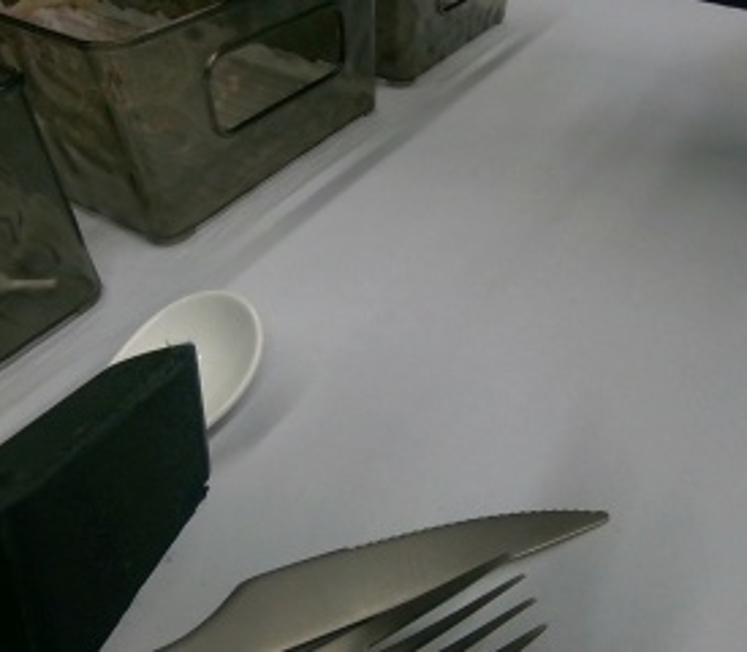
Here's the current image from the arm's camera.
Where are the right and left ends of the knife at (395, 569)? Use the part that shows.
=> (604, 508) and (160, 638)
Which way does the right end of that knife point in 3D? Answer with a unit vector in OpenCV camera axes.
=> [0.97, -0.17, 0.18]
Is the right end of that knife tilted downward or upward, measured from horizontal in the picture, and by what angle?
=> 16 deg up
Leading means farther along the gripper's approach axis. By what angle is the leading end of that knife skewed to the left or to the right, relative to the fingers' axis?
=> 71 deg right
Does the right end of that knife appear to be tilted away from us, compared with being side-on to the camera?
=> yep
